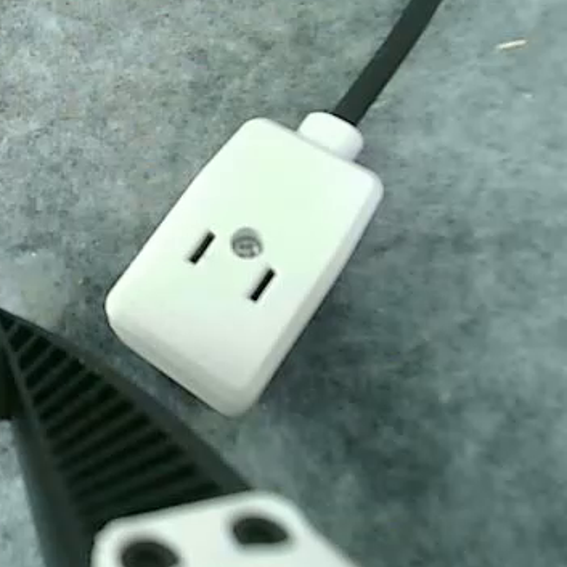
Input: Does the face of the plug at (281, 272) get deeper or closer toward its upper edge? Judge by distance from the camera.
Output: Deeper.
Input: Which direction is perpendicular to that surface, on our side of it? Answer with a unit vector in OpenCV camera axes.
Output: x=0.11, y=-0.20, z=-0.97
